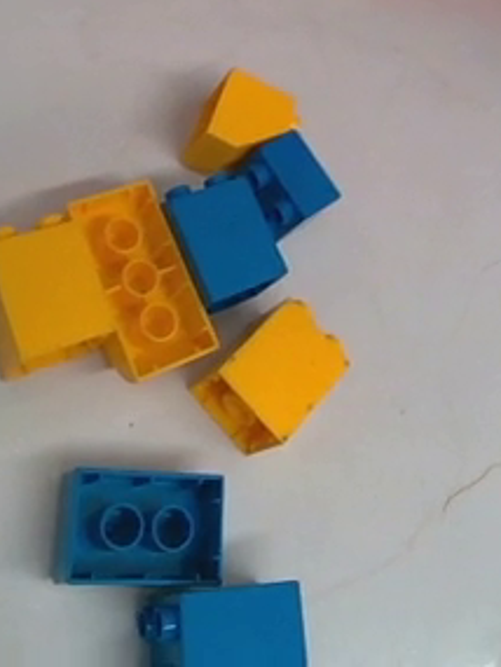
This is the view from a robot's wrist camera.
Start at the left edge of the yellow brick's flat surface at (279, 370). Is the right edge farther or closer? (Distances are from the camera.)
farther
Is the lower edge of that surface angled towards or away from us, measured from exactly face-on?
towards
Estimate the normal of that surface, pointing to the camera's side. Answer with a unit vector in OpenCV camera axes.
x=0.38, y=-0.19, z=-0.91
